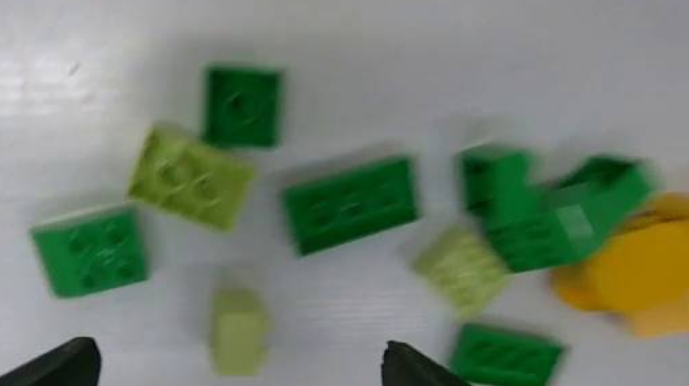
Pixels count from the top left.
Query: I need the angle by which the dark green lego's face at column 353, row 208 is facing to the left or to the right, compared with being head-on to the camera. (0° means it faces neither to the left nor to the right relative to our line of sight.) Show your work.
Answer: Normal (right, down, forward): x=0.30, y=0.16, z=-0.94
Result: To the right by 19°
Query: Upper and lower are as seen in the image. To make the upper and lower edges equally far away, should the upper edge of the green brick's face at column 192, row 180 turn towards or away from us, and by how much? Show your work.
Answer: Normal (right, down, forward): x=0.28, y=0.23, z=-0.93
Result: Turn it away from us by 11°
